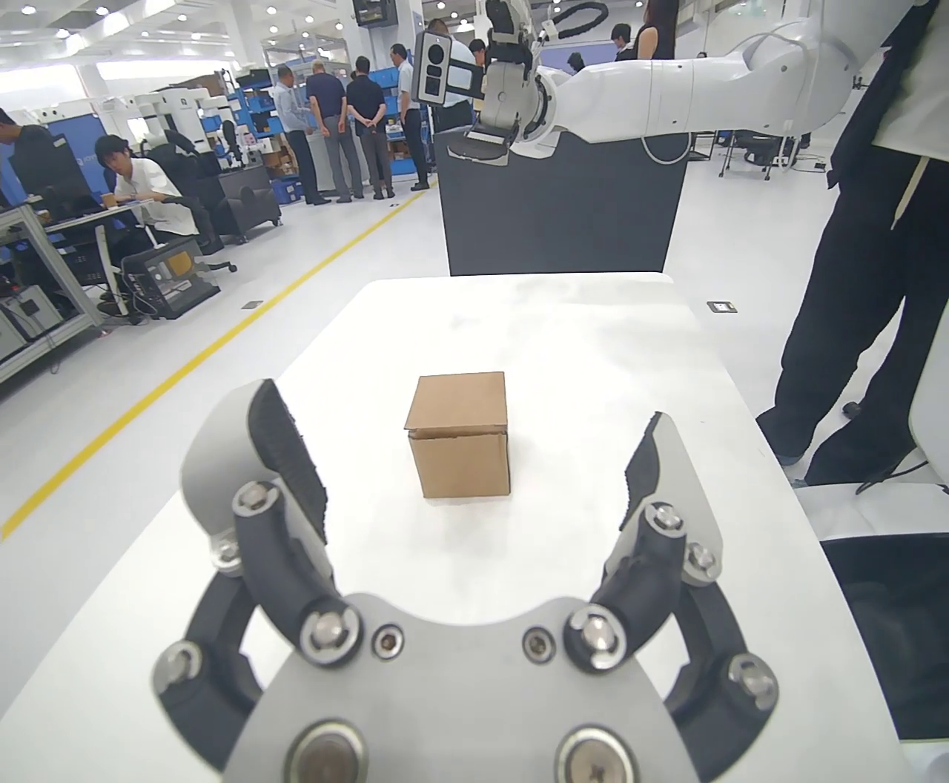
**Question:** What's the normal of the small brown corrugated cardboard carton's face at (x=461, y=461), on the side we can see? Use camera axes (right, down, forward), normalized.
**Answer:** x=-0.01, y=0.60, z=-0.80

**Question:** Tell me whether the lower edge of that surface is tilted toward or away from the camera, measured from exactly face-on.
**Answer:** away

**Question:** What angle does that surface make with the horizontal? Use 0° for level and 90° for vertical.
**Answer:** 88 degrees

